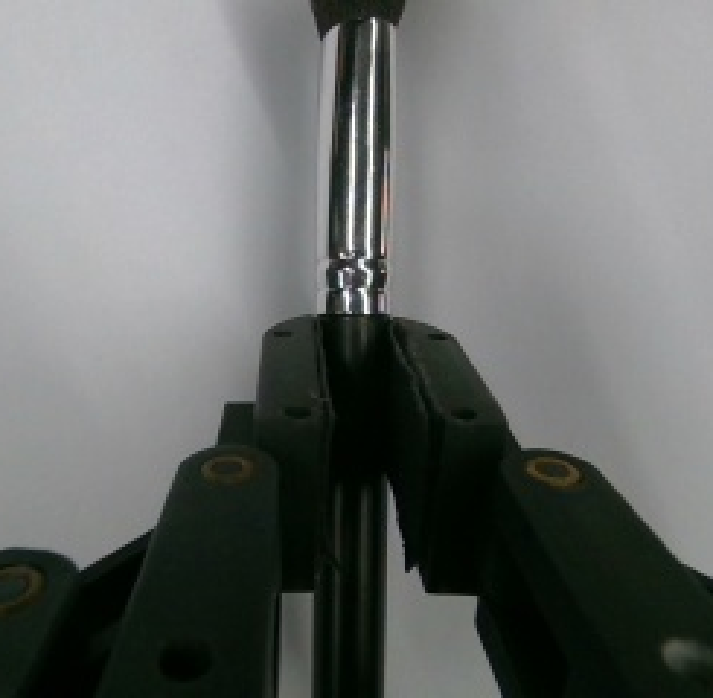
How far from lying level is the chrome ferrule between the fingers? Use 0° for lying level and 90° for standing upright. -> 2 degrees.
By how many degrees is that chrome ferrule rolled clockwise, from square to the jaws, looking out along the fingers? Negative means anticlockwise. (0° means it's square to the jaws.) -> 2
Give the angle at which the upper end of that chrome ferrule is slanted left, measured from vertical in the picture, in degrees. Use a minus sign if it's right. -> -2
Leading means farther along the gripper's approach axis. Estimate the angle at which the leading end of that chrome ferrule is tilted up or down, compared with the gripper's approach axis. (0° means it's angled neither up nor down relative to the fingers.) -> Up by 74 degrees.
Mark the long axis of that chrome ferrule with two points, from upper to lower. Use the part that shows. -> (363, 18) and (350, 313)
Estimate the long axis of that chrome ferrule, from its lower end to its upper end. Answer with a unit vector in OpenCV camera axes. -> [0.04, -1.00, -0.03]
